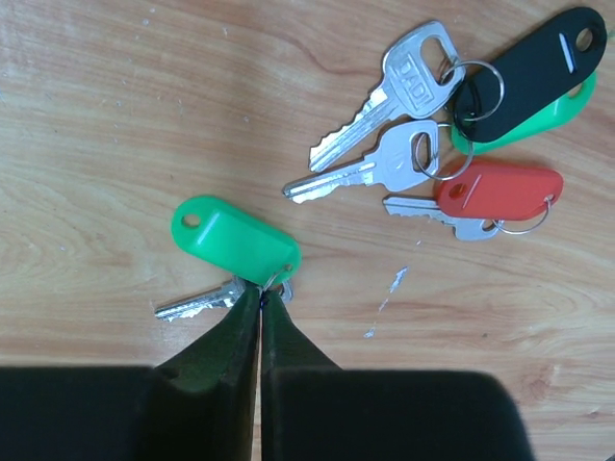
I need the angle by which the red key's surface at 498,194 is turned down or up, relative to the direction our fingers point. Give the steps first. Normal (right, down, forward): [0.19, 0.59, -0.79]
Fingers: [-0.05, -0.73, 0.68]
Result: 11° up
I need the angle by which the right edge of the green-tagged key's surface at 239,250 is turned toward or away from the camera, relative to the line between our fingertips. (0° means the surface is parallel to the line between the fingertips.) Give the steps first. Normal (right, down, forward): [0.22, 0.48, -0.85]
Line between the fingertips: [1.00, 0.00, 0.07]
Result: 9° away
